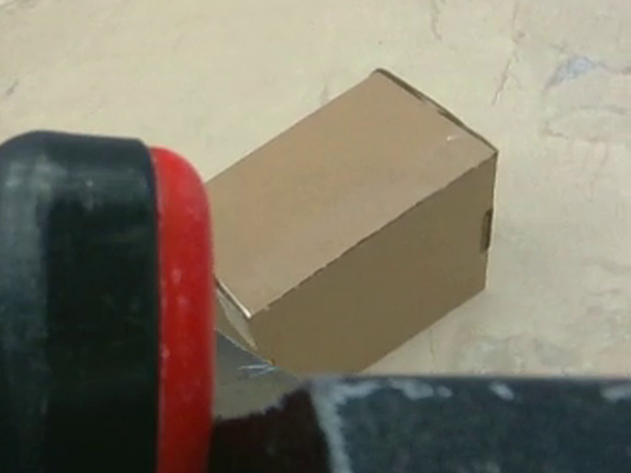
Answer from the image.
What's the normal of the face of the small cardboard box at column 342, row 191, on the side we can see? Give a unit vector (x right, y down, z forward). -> (-0.10, -0.54, -0.83)
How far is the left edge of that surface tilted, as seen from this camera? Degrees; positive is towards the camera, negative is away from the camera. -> -6
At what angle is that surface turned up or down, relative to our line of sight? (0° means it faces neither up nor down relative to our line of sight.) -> Up by 36°.
